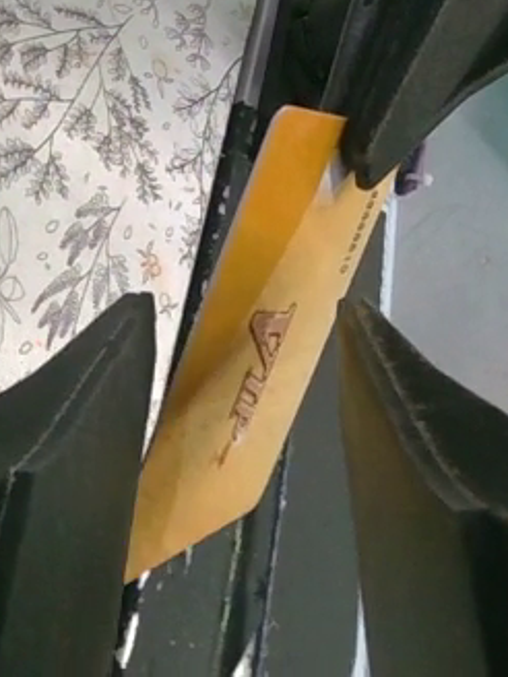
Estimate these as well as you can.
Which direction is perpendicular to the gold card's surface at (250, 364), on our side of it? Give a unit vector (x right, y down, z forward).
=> (0.76, 0.46, -0.45)
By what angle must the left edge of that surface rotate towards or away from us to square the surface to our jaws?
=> turn it 50° away from us
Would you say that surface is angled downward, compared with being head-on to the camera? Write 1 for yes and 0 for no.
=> 1
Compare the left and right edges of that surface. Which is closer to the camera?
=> the left edge
